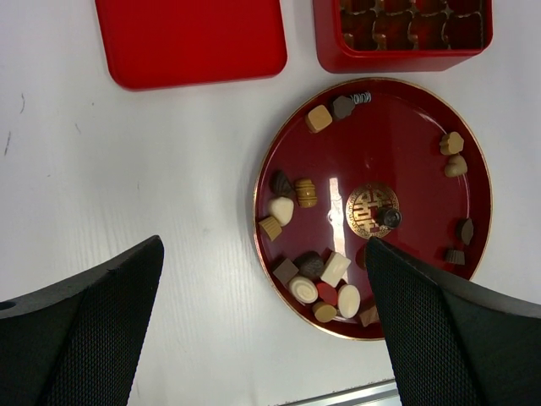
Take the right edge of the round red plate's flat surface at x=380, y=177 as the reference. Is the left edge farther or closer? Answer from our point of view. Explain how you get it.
Normal (right, down, forward): [0.21, 0.05, -0.98]
Result: Closer.

